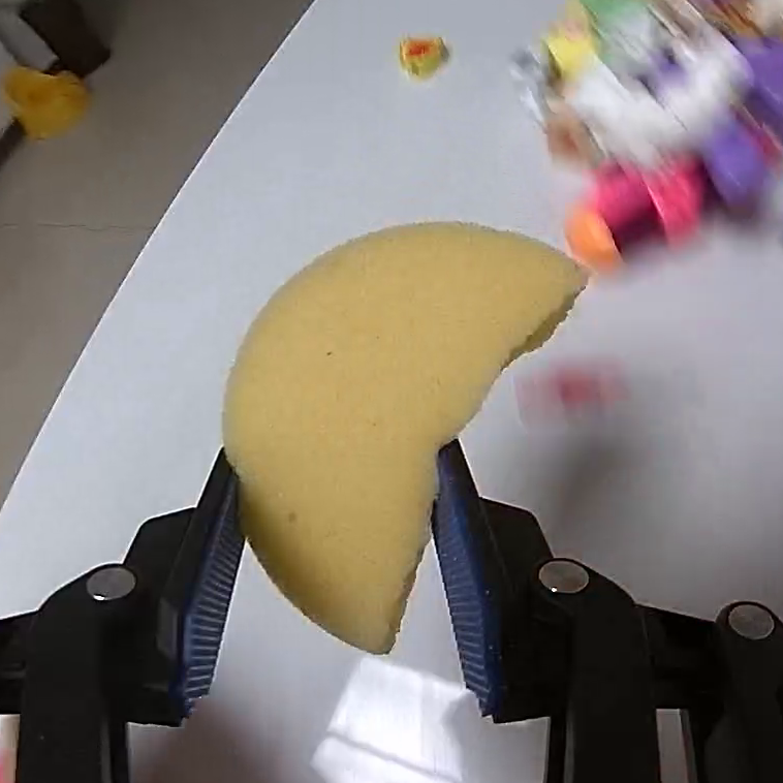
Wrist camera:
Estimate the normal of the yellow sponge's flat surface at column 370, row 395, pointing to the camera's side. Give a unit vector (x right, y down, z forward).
(0.03, -0.30, -0.95)

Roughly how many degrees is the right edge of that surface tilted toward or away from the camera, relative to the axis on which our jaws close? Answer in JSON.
{"direction": "toward", "degrees": 3}

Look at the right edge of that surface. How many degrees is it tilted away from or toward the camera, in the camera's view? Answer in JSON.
{"direction": "none", "degrees": 0}

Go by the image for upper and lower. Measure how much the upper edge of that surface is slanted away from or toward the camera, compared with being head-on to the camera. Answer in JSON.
{"direction": "away", "degrees": 17}

